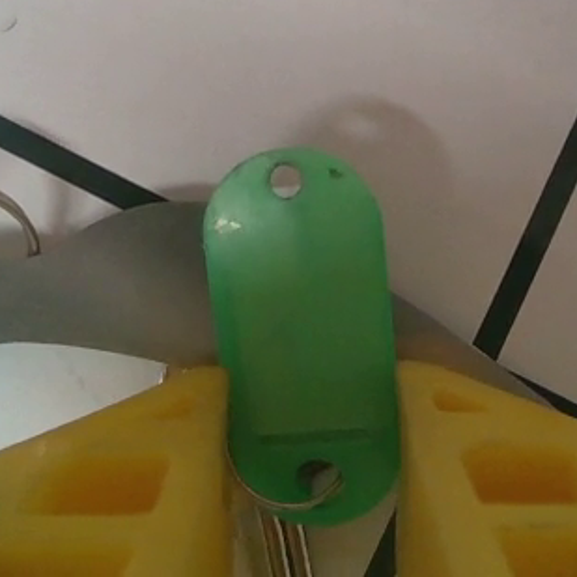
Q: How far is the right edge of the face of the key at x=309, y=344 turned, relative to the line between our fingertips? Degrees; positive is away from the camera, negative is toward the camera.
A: 0
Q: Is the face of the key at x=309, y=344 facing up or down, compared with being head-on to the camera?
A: down
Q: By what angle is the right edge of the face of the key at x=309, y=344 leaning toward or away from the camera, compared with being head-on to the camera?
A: 0°
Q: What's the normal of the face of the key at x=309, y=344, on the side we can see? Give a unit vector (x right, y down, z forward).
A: x=-0.02, y=0.22, z=-0.98
